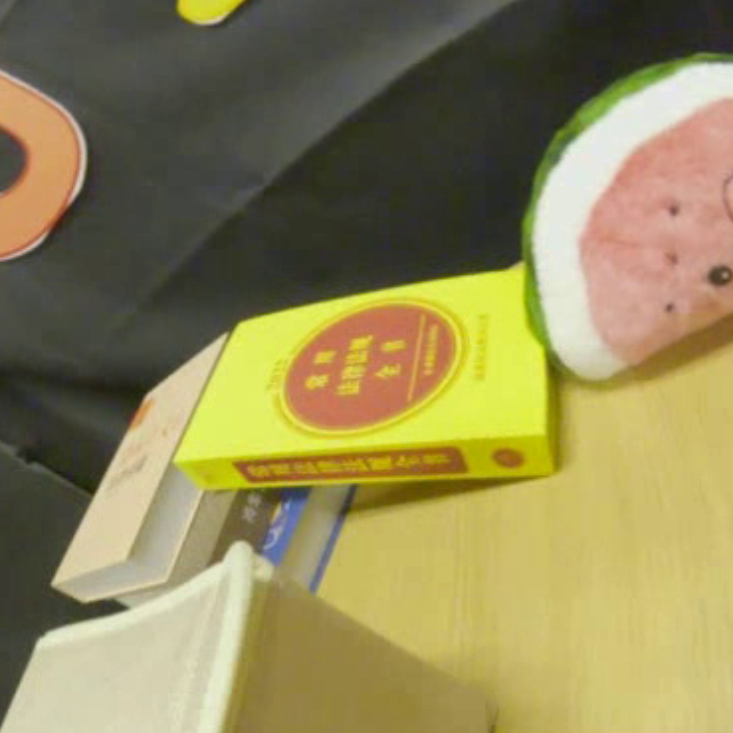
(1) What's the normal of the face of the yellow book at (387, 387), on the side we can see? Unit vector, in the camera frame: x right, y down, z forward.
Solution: x=-0.37, y=-0.71, z=-0.60
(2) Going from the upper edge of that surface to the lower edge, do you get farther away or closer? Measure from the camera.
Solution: closer
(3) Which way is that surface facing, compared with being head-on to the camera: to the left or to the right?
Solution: left
